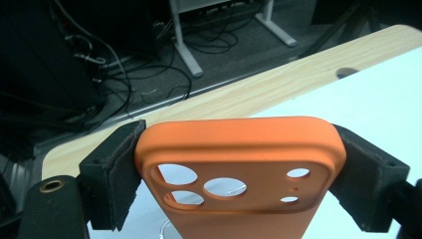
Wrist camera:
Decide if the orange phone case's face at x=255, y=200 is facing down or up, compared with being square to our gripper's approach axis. down
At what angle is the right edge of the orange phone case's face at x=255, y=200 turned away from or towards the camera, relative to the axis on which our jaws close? towards the camera by 3 degrees
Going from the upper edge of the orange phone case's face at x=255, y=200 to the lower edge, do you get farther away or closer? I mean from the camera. farther away
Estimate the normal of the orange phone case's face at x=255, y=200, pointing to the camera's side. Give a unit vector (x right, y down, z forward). x=-0.06, y=0.68, z=-0.73
